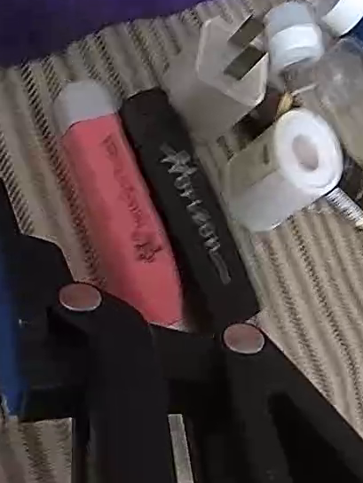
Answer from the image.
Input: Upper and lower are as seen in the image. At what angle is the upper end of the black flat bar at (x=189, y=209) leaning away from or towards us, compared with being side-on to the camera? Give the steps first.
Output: Ends: upper (x=139, y=92); lower (x=232, y=327)
Axis, lower to upper (right, down, forward): x=-0.38, y=-0.92, z=0.04
Result: 5 deg away from us
